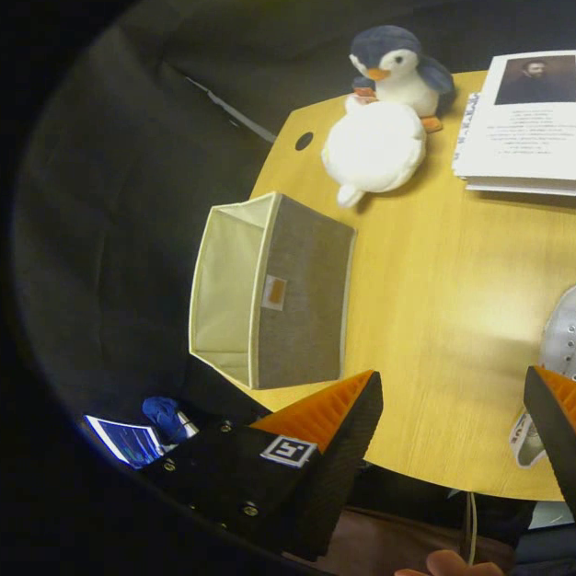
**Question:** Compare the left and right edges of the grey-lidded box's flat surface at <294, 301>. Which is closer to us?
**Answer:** left

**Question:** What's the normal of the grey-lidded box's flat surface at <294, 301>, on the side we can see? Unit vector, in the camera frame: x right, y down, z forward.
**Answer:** x=0.66, y=0.05, z=-0.75

